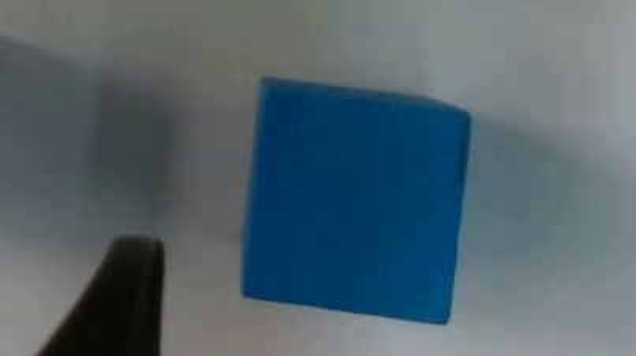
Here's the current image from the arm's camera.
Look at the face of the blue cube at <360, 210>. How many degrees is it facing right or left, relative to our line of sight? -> Right by 6 deg
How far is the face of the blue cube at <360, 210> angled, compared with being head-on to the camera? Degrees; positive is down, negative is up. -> 9
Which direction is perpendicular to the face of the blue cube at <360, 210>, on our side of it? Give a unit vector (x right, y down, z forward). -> [0.06, 0.12, -0.99]
